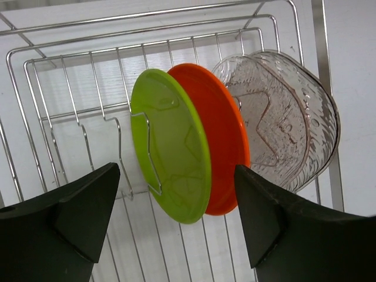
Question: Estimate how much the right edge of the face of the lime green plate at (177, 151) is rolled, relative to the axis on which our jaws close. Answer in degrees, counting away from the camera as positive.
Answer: -55

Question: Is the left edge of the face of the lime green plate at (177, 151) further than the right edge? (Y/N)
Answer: Y

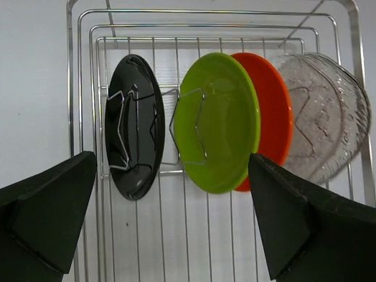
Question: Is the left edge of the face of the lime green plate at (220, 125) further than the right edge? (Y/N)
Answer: Y

